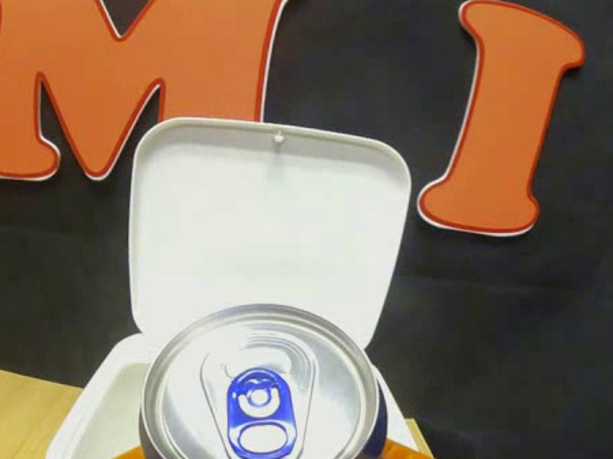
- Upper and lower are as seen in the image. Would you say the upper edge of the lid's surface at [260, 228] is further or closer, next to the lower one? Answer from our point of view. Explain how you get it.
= Normal (right, down, forward): [0.06, 0.31, -0.95]
Result: closer
